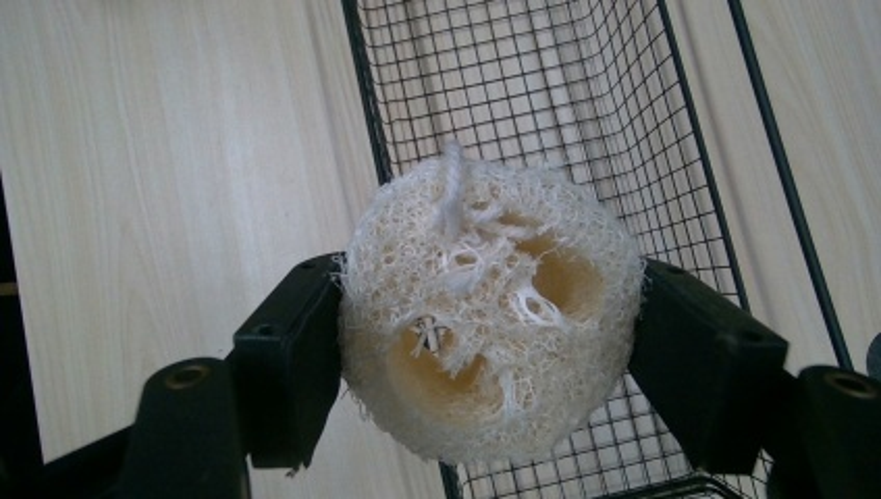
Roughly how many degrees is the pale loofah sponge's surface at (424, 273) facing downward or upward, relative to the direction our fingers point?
8 degrees up
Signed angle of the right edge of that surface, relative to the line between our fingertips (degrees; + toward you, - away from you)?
-1
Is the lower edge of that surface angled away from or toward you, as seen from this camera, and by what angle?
13 degrees away
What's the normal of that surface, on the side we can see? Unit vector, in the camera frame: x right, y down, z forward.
[0.02, 0.17, -0.98]
